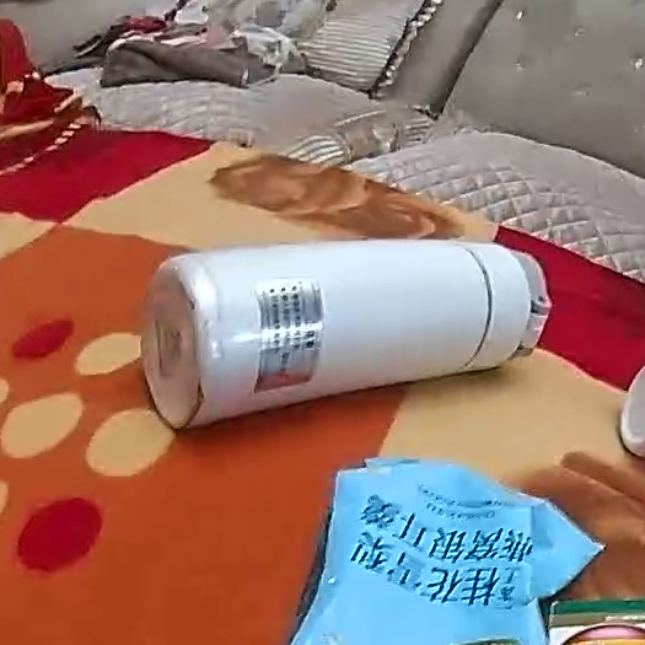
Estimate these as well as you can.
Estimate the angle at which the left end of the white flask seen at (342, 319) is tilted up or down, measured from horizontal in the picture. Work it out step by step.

Ends: left (141, 358); right (548, 304)
Result: down by 8 deg

